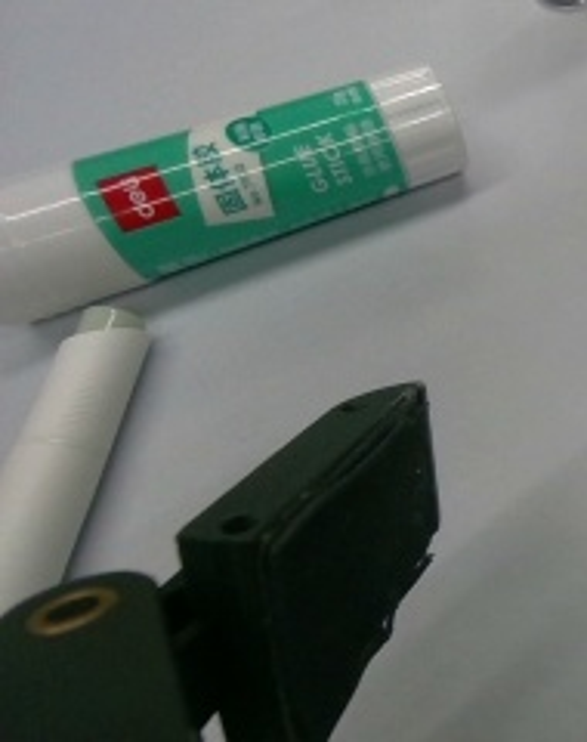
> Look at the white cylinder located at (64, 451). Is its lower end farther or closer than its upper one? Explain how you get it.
Ends: lower (9, 610); upper (112, 309)
Axis, upper to lower (right, down, forward): (-0.15, 0.90, -0.42)
Result: closer
